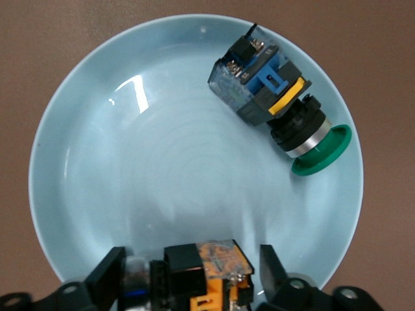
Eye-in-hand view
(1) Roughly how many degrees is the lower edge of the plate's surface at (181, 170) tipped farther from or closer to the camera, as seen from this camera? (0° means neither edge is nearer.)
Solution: 5 degrees farther from the camera
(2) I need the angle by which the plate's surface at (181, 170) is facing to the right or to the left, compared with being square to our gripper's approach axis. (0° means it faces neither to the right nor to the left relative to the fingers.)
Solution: 6 degrees to the right
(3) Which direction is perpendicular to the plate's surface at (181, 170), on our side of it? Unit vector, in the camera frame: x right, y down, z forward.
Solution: [0.09, 0.03, -1.00]
